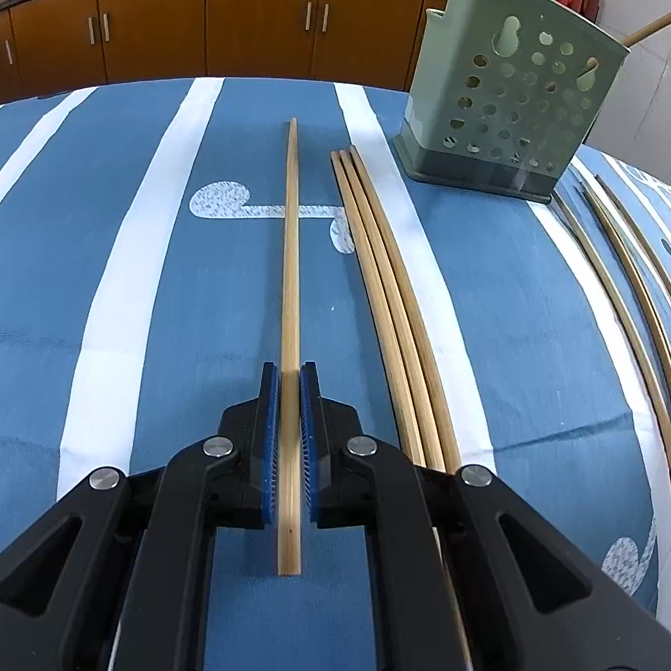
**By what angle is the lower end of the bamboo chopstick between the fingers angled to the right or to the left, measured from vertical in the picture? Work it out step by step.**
Ends: lower (x=288, y=575); upper (x=292, y=118)
Result: 1 degree left

